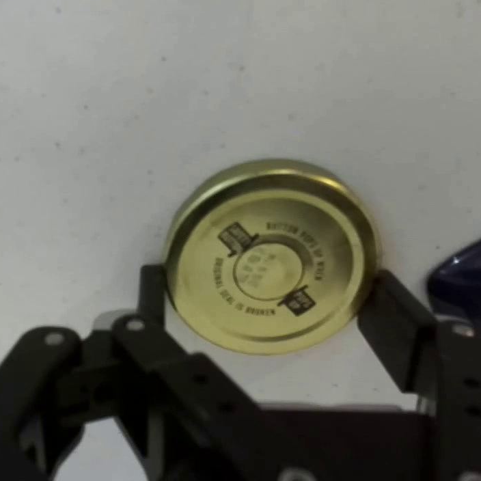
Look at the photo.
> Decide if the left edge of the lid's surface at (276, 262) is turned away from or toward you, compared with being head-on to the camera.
toward
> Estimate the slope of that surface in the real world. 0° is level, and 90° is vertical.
3 degrees
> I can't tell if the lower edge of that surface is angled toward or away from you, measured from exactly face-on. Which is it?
away
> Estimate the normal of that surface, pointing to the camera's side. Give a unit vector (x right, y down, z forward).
x=0.08, y=0.46, z=-0.88
